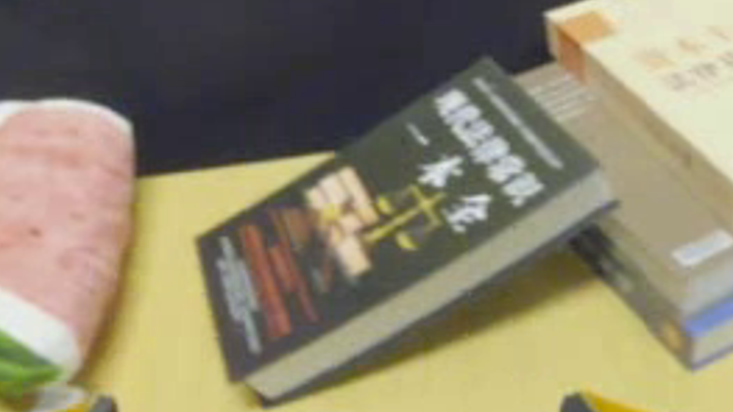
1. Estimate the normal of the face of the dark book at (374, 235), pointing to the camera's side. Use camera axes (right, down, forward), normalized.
[-0.51, -0.57, -0.64]
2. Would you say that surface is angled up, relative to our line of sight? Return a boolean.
true
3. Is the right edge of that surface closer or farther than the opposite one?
closer
